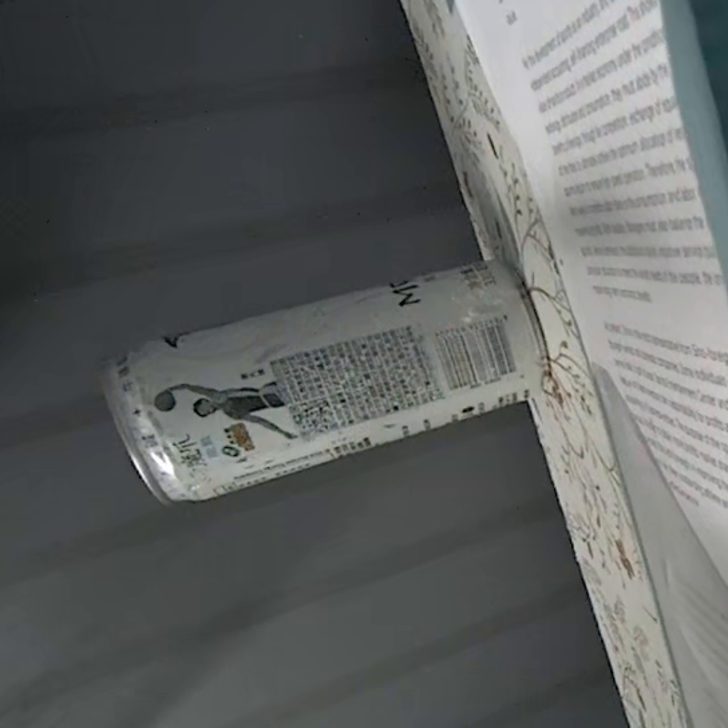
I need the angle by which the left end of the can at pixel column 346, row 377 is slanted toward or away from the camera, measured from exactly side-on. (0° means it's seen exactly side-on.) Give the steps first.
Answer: Ends: left column 122, row 439; right column 534, row 325
Axis, right to left (right, down, forward): [-0.95, 0.31, -0.03]
Result: 0°
